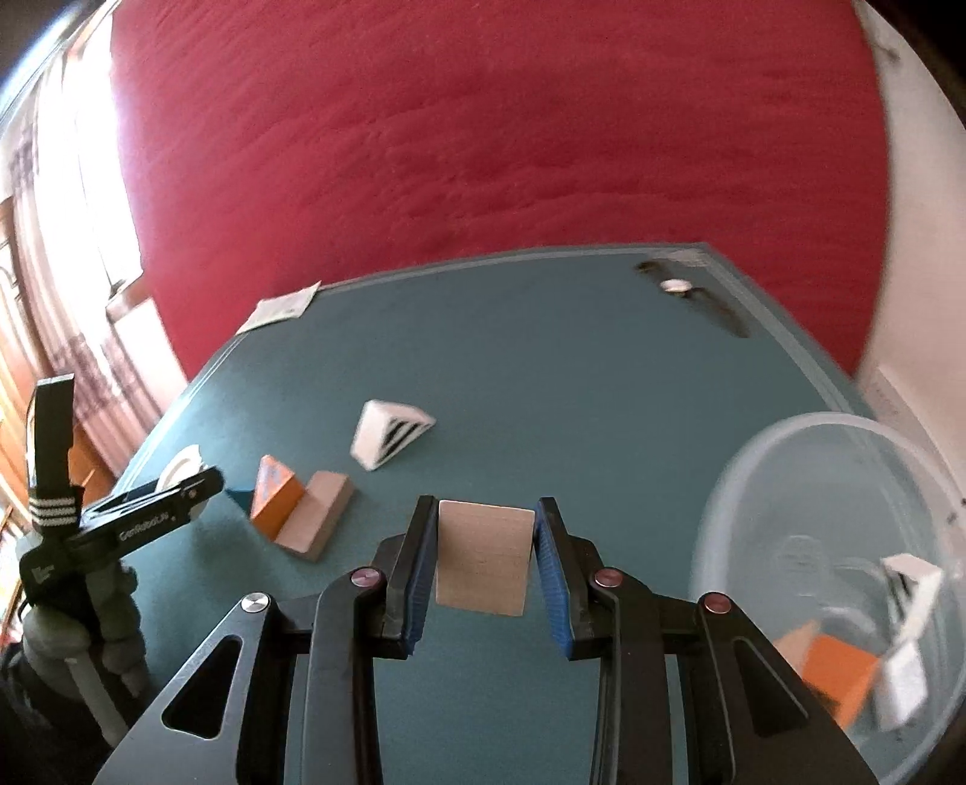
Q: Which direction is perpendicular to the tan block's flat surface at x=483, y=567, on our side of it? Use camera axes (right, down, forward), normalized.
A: [-0.18, 0.03, -0.98]
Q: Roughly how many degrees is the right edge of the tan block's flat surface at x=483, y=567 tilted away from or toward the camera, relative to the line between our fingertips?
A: 10° toward
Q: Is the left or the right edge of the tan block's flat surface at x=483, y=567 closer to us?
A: Right
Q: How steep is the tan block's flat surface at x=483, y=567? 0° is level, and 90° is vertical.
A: 52°
